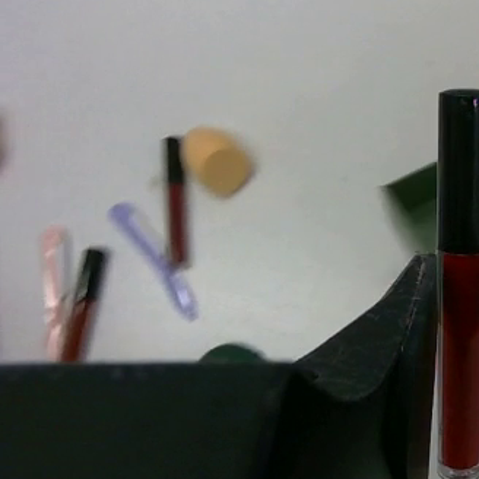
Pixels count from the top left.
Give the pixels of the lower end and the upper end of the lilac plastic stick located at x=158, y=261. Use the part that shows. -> x=198, y=316 and x=116, y=204
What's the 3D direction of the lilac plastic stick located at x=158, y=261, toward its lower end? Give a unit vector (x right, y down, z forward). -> (0.56, 0.77, -0.29)
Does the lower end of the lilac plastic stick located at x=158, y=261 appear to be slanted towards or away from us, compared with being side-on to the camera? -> Towards
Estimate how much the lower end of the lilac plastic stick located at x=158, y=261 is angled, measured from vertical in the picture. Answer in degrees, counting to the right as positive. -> 36
